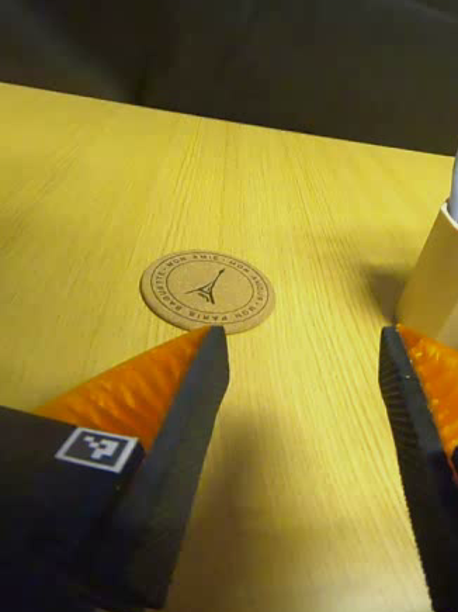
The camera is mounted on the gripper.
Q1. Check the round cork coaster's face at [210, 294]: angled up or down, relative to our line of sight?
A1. up

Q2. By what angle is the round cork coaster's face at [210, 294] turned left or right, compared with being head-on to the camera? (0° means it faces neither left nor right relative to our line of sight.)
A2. 9° right

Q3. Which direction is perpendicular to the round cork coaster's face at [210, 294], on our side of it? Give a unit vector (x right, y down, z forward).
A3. x=0.13, y=-0.70, z=-0.71

